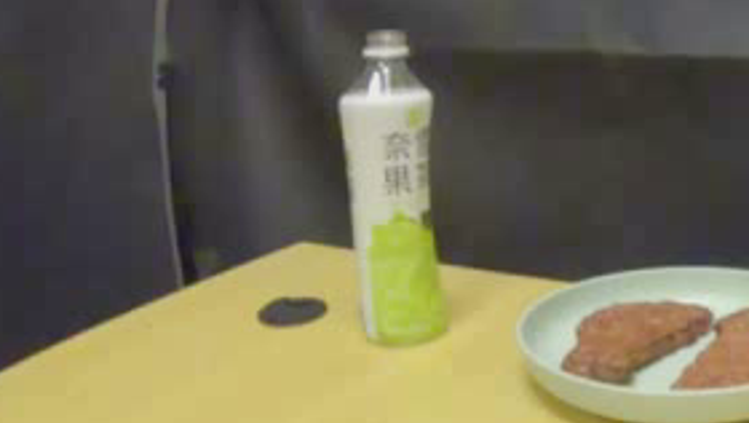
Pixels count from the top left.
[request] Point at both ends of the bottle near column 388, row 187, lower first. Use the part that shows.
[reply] column 411, row 343 and column 384, row 30
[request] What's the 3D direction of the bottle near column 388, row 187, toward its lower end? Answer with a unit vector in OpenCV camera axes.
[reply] (0.11, 0.98, 0.18)
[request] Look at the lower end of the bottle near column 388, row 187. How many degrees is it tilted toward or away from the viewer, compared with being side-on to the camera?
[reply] 9 deg away
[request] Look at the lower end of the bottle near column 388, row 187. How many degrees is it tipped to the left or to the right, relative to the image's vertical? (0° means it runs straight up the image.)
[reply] 5 deg right
